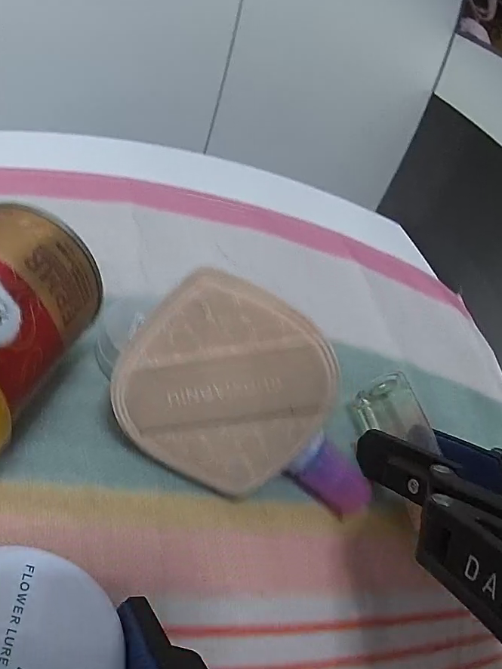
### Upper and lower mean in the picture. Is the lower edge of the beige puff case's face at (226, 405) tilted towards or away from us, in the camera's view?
away from us

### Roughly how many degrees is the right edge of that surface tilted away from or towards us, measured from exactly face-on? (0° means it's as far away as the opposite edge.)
3° away from us

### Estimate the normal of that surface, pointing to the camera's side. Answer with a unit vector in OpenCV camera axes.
[0.12, 0.24, -0.96]

